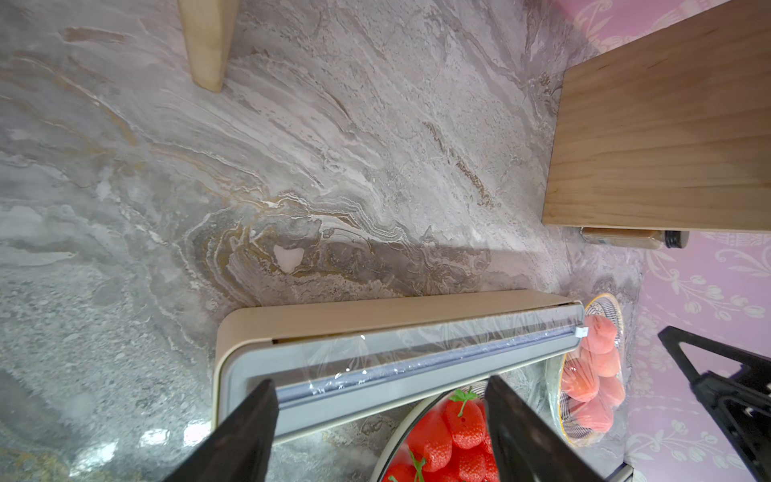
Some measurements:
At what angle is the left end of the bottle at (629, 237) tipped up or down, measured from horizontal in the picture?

3 deg up

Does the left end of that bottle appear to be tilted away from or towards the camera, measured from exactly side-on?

away from the camera

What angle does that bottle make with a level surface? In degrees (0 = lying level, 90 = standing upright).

88 deg

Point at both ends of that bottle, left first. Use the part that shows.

(580, 235) and (688, 240)

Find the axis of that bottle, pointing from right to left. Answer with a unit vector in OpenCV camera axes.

(-0.56, -0.06, 0.83)

